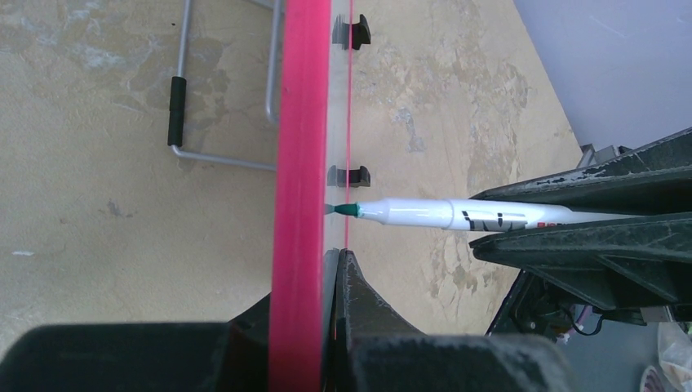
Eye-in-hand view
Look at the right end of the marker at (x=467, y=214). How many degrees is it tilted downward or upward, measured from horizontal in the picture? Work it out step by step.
Ends: right (x=638, y=220); left (x=334, y=209)
Result: 2 deg down
